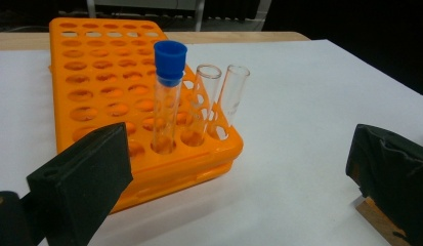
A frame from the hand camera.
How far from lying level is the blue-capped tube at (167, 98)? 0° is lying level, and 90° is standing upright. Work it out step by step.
Ends: upper (172, 40); lower (162, 153)
Axis, lower to upper (right, down, forward): x=0.20, y=-0.67, z=-0.72
Up: x=0.20, y=-0.72, z=-0.67
Result: 86 degrees
